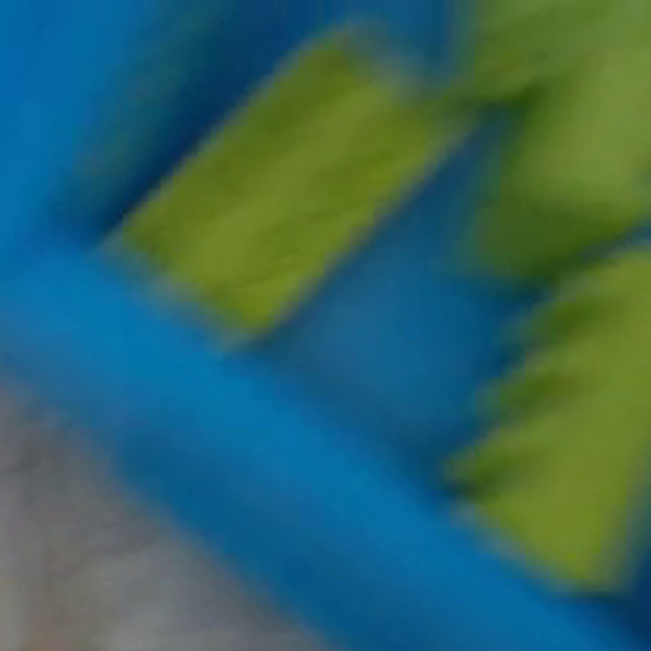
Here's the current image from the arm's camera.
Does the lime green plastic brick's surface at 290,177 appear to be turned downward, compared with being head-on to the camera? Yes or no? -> No.
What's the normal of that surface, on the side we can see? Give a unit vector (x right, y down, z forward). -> (0.35, -0.38, -0.85)
